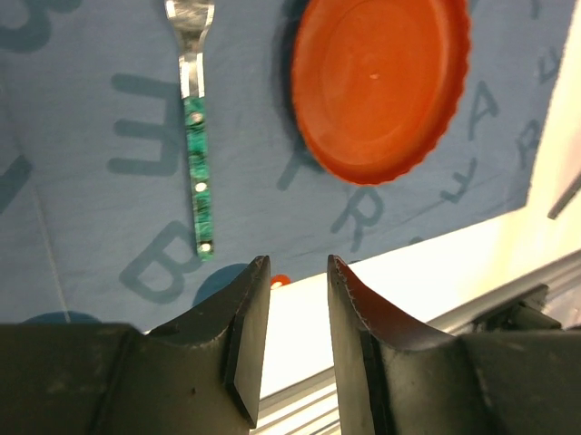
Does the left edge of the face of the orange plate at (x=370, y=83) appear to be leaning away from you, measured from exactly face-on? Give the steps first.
Normal (right, down, forward): x=0.48, y=0.36, z=-0.80
Result: no
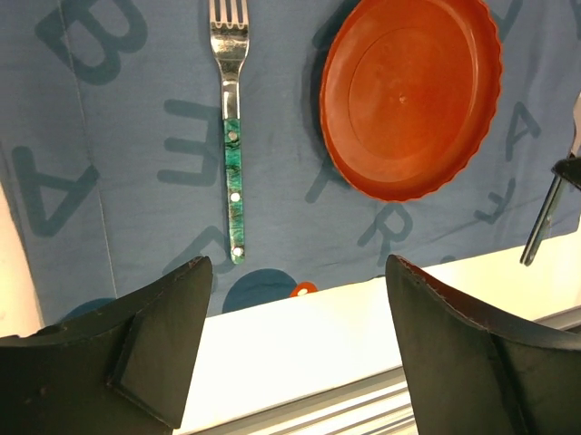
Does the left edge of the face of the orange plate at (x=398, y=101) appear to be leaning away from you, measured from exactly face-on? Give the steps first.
Normal (right, down, forward): x=0.34, y=0.35, z=-0.87
Result: no
